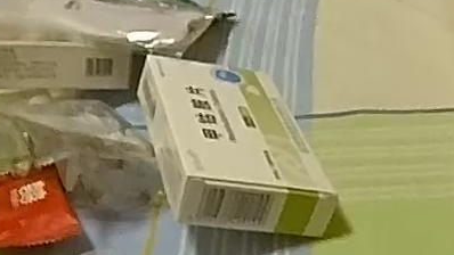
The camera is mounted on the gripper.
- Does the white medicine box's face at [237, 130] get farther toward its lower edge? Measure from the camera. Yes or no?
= No.
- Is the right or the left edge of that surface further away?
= Right.
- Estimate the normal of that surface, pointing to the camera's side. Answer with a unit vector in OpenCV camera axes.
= x=0.25, y=-0.85, z=-0.45
